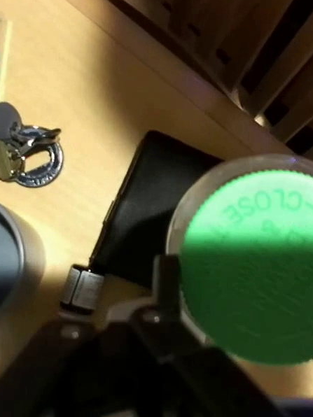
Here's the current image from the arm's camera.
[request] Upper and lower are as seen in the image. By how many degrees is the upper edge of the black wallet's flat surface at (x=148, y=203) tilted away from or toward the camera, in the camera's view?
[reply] away from the camera by 5°
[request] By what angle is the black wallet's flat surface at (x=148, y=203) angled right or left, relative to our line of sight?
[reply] left by 3°
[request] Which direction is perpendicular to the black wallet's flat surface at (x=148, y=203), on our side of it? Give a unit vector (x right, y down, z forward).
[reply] (-0.04, -0.08, -1.00)
